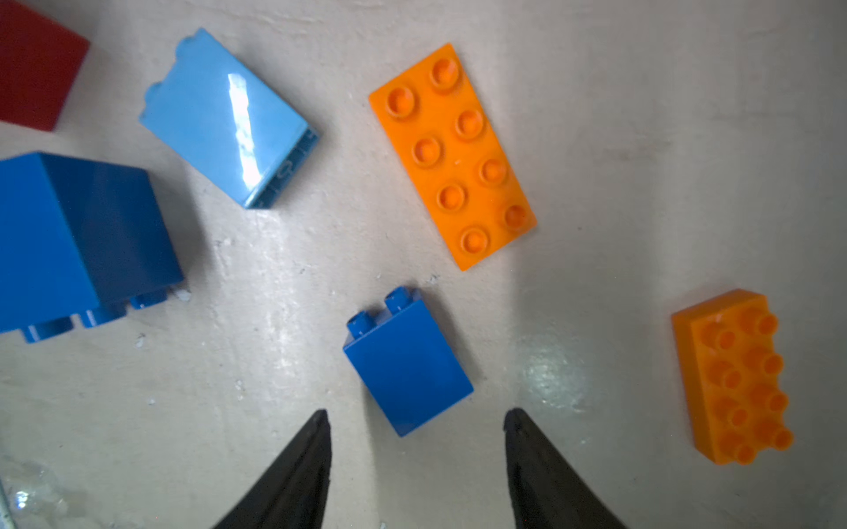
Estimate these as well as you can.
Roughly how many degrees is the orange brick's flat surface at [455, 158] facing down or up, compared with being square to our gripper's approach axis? 18° up
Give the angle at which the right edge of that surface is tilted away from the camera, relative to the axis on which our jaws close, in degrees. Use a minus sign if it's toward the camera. 6
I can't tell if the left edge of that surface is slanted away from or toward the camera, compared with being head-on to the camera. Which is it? Toward
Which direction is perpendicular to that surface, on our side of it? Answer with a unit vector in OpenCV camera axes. [0.11, 0.16, -0.98]
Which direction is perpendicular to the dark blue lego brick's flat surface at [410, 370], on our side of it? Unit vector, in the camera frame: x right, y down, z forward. [0.09, 0.16, -0.98]
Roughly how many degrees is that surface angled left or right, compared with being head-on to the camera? 3° right
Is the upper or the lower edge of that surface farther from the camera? Lower
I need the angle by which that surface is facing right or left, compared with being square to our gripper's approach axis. 5° right
